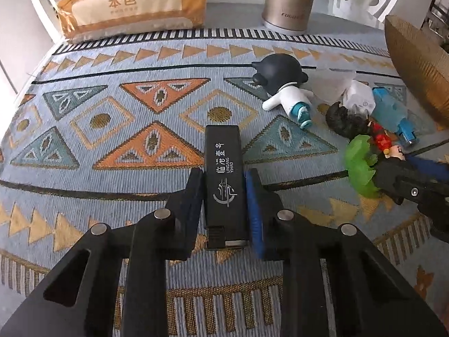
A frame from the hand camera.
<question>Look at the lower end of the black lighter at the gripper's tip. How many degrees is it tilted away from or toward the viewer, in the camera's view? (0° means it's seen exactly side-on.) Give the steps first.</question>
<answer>Ends: lower (228, 249); upper (221, 124)
Axis, upper to lower (right, down, forward): [0.05, 0.89, -0.46]
Result: 24 degrees toward the viewer</answer>
